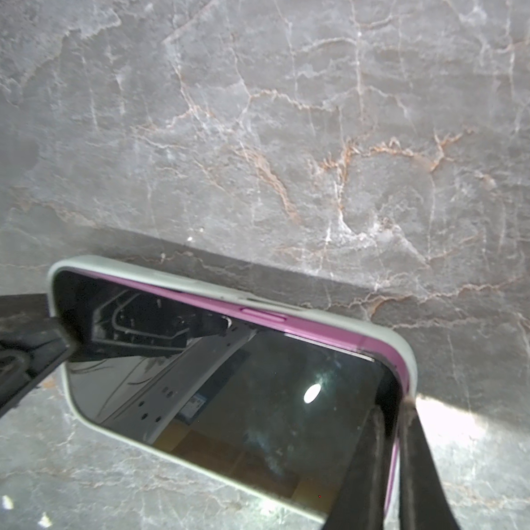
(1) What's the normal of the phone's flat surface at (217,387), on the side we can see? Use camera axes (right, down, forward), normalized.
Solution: x=-0.54, y=0.20, z=-0.82
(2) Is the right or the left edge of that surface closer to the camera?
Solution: Right
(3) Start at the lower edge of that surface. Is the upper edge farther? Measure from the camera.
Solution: No
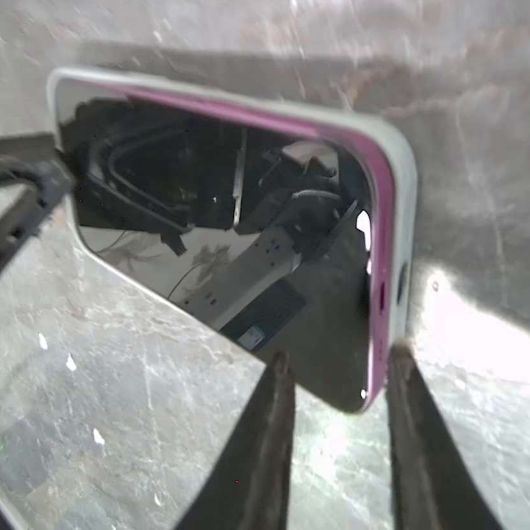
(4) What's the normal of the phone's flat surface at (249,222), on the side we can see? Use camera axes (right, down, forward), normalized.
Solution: x=-0.64, y=0.42, z=-0.64
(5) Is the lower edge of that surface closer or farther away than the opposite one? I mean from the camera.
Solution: Farther away
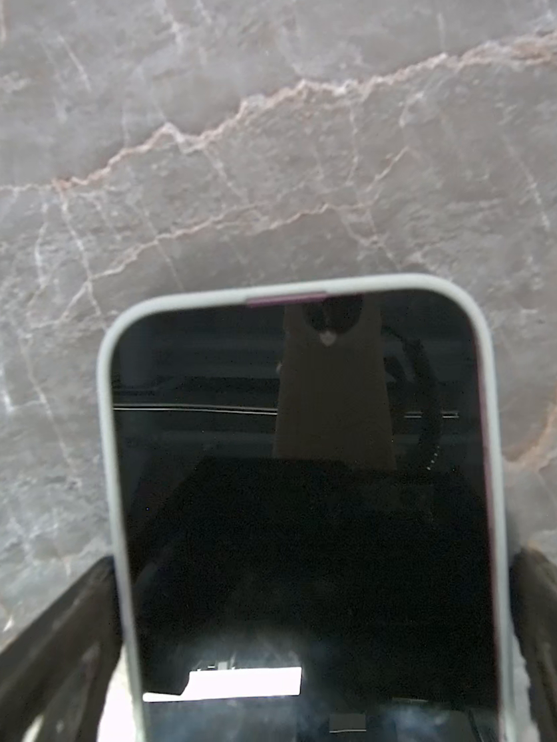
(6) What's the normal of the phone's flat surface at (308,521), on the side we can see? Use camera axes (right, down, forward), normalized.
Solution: x=-0.12, y=0.14, z=-0.98
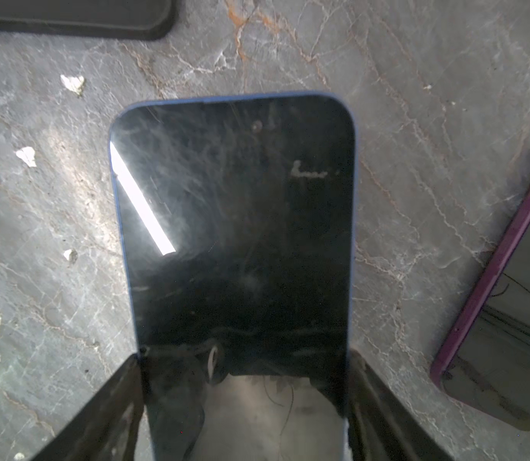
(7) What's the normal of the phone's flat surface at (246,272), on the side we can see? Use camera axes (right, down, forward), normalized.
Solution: x=0.06, y=0.24, z=-0.97
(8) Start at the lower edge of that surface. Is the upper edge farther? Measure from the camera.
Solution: No
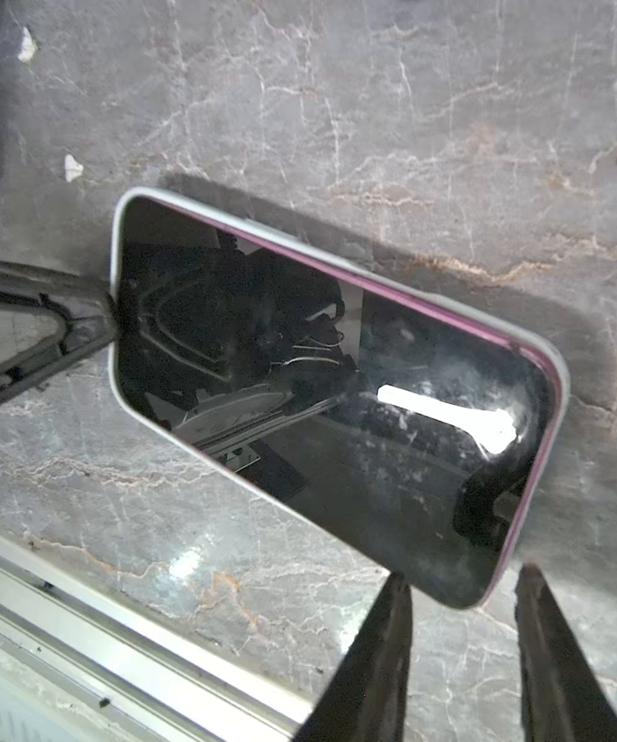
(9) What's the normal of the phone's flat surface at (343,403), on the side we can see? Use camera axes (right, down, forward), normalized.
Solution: x=-0.61, y=0.22, z=-0.76
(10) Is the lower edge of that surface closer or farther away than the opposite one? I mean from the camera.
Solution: Farther away
